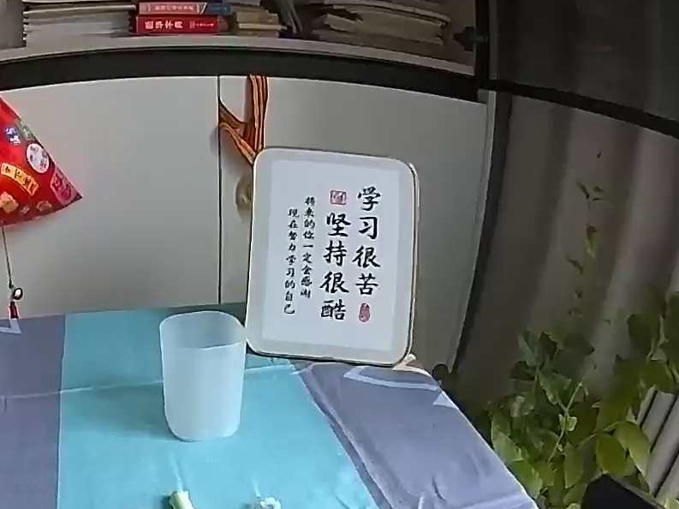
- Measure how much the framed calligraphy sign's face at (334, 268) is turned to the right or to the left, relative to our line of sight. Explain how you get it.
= Normal (right, down, forward): (0.12, -0.12, -0.99)
Result: 6 degrees right
